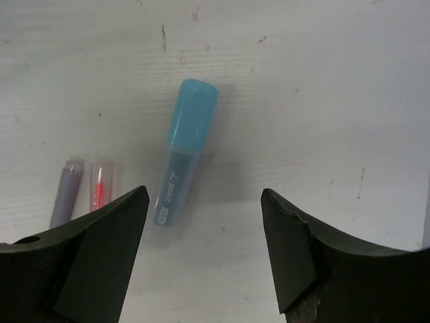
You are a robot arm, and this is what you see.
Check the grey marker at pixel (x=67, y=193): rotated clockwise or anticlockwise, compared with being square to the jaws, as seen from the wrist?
clockwise
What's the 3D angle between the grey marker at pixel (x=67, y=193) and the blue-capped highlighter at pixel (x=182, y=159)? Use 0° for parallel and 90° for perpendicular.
11°
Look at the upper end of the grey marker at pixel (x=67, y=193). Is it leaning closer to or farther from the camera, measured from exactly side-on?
closer
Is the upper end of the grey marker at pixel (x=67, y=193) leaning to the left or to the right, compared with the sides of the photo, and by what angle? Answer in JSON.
{"direction": "right", "degrees": 14}
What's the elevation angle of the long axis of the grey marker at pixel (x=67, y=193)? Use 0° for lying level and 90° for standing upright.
0°
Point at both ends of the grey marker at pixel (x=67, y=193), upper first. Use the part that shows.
(x=75, y=159) and (x=58, y=229)
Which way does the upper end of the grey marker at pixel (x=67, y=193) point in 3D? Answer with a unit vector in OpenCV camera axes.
x=0.35, y=-0.92, z=-0.19
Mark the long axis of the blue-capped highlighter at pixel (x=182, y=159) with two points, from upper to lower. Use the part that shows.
(x=202, y=81) and (x=162, y=237)
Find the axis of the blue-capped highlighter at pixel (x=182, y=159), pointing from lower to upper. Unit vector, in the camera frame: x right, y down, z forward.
x=0.28, y=-0.89, z=-0.37
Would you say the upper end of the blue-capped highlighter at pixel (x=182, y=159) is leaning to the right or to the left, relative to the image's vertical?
right
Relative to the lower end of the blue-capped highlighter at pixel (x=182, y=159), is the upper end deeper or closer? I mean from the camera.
closer
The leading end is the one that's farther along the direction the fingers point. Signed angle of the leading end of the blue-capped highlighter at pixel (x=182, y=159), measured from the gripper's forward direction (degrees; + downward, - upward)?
-62
